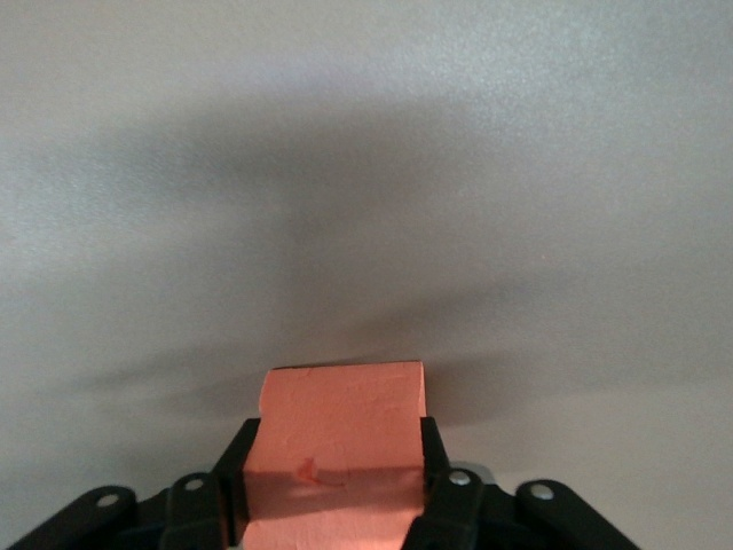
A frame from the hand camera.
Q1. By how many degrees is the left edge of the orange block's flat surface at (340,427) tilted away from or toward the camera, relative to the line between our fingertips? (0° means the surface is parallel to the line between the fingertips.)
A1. away by 4 degrees

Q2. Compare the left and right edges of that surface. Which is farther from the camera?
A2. left

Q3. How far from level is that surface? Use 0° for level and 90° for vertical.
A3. 84 degrees

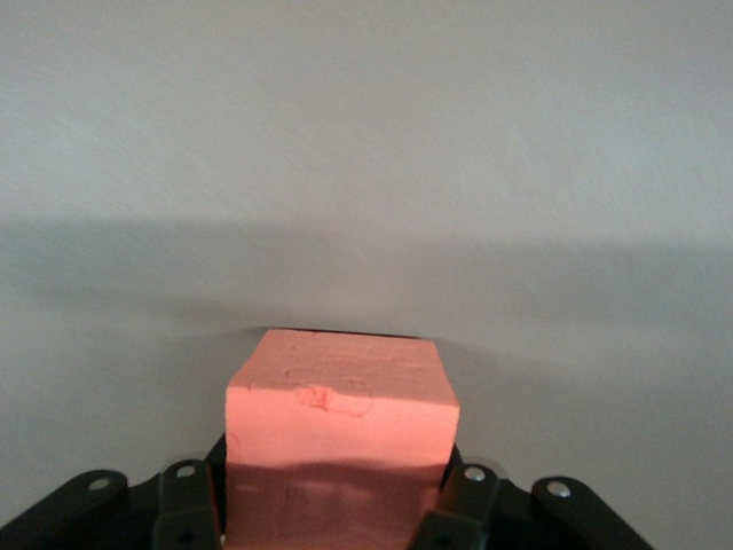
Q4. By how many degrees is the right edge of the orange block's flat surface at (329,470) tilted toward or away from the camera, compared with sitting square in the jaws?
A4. away by 2 degrees

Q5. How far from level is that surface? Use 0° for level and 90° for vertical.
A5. 9 degrees

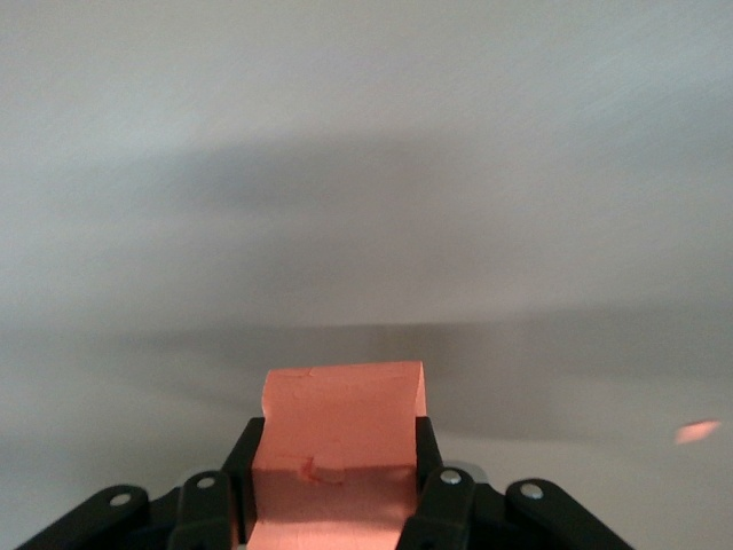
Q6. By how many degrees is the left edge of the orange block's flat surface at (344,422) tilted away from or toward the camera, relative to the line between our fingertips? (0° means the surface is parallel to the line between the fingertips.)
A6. away by 3 degrees

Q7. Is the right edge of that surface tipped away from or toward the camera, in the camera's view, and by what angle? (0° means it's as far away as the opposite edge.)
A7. toward by 7 degrees

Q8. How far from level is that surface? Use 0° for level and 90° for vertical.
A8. 76 degrees

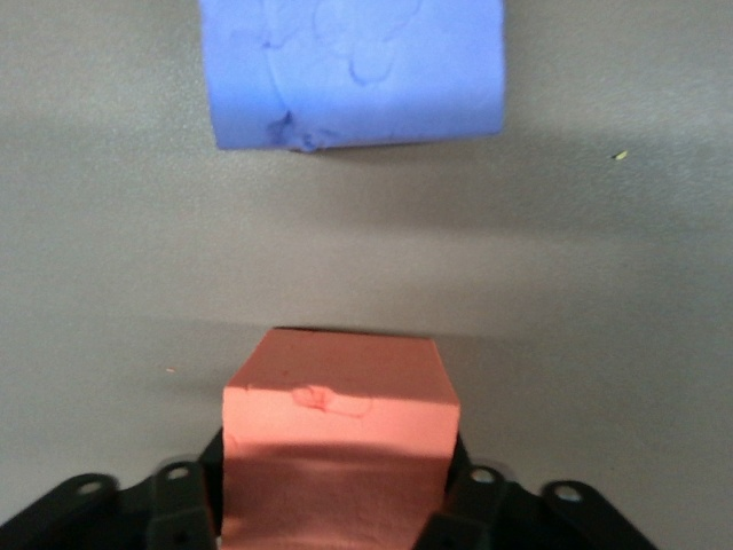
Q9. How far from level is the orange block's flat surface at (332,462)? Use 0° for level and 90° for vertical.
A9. 8 degrees

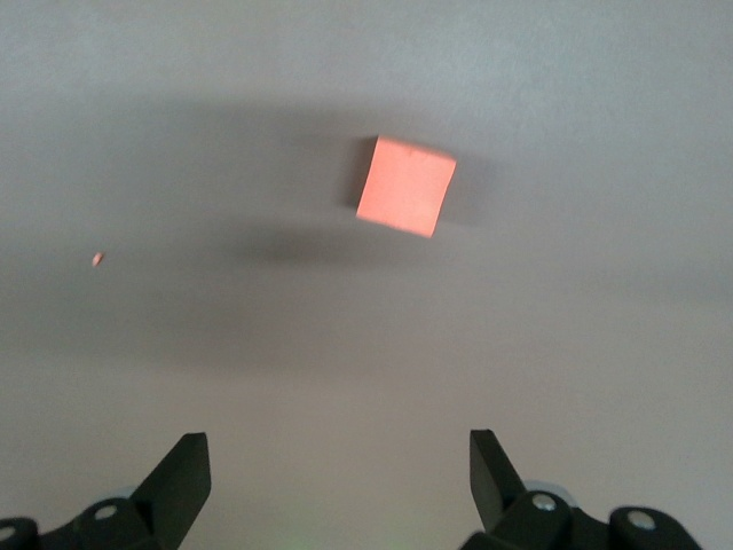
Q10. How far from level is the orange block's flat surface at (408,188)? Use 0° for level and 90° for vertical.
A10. 1 degree

